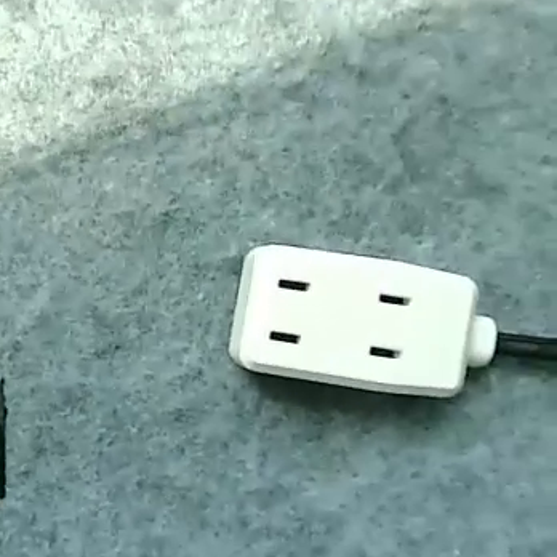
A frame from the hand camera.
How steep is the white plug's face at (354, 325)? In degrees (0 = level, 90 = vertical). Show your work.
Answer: Normal (right, down, forward): [0.16, -0.05, -0.99]
Up: [0.17, -0.06, -0.98]
Result: 1°
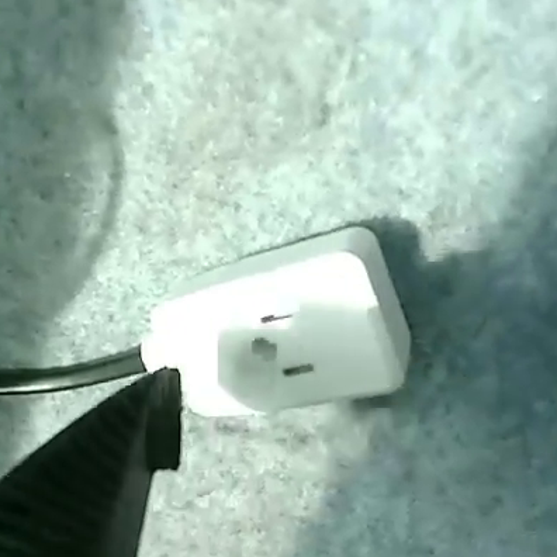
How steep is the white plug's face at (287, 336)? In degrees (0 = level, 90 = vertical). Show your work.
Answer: Normal (right, down, forward): [-0.16, 0.31, -0.94]
Up: [-0.10, 0.35, -0.93]
Result: 4°
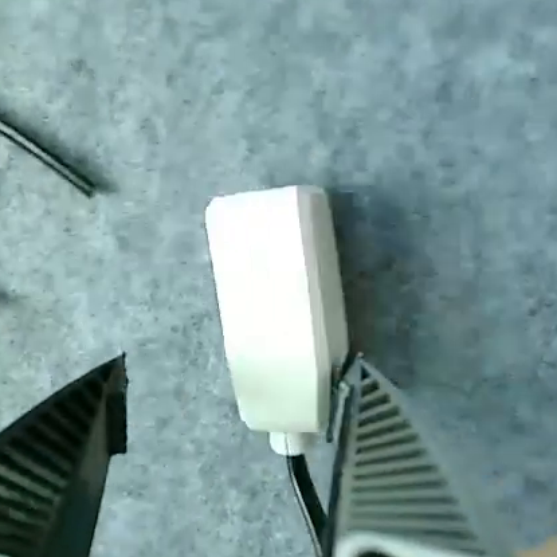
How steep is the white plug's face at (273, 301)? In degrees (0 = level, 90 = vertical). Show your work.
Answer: Normal (right, down, forward): [-0.33, 0.20, -0.92]
Up: [-0.10, 0.18, -0.98]
Result: 14°
